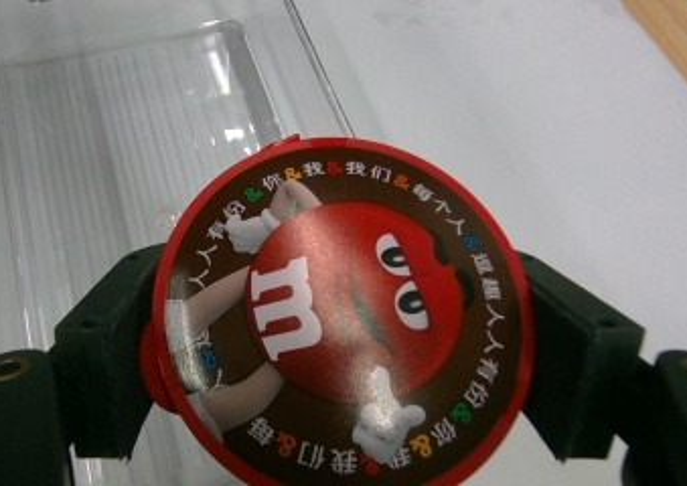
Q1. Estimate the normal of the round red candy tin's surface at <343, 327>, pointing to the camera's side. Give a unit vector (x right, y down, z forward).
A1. [0.16, -0.26, -0.95]

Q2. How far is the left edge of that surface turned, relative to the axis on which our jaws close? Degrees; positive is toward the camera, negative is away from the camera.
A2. 1

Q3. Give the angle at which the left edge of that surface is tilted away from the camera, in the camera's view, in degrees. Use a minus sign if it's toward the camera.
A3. -9

